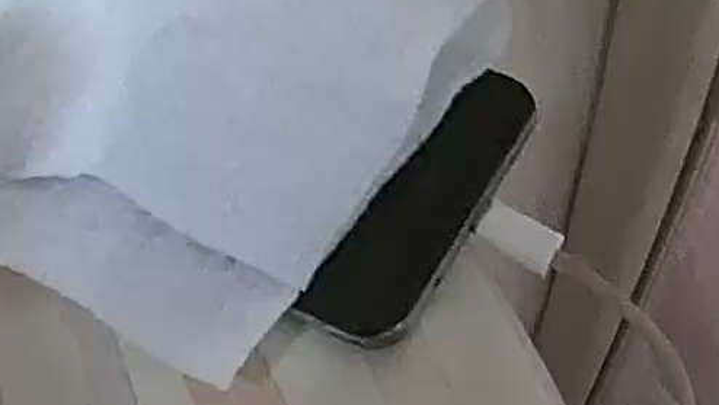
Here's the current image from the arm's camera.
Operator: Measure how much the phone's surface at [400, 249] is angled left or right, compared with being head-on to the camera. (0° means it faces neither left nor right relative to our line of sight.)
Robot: right by 13°
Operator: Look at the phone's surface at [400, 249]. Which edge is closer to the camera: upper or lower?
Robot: the lower edge
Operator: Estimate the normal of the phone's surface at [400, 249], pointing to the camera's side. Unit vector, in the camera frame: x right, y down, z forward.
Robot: x=0.16, y=-0.38, z=-0.91
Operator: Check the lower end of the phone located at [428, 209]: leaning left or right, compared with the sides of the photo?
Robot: left
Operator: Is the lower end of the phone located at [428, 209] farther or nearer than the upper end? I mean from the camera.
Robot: nearer
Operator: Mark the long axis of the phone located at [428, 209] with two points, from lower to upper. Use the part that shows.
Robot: [338, 341] and [517, 80]
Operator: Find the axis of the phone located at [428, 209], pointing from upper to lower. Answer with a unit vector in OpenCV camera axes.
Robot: x=-0.52, y=0.73, z=-0.44
